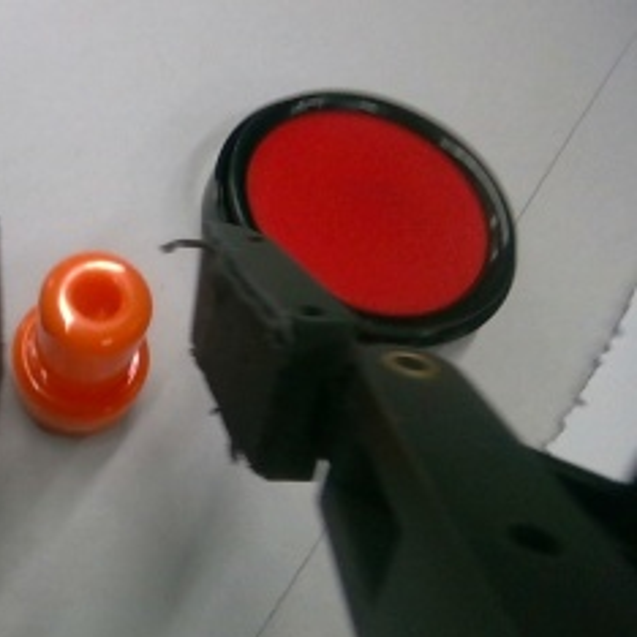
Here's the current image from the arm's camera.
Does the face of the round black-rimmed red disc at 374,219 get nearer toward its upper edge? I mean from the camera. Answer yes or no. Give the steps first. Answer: Normal (right, down, forward): x=0.43, y=-0.42, z=-0.80
Result: no
